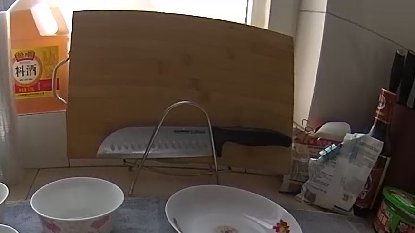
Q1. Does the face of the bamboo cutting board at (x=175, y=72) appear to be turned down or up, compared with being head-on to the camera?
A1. up

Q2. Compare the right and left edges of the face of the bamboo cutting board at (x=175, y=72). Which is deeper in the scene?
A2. right

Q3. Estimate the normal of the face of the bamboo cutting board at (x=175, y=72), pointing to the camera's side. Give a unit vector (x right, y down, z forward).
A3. (0.24, -0.14, -0.96)

